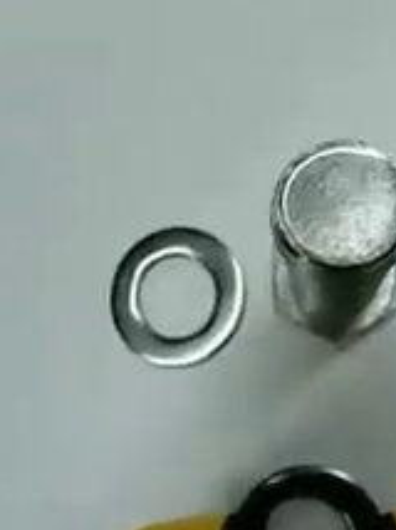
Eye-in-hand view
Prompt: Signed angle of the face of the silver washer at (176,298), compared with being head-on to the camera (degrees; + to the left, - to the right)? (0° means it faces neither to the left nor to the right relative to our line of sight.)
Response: 16

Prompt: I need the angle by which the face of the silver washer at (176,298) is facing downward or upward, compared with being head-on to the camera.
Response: 7° upward

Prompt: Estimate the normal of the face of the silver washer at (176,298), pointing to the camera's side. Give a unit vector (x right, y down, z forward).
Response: [-0.24, -0.18, -0.95]

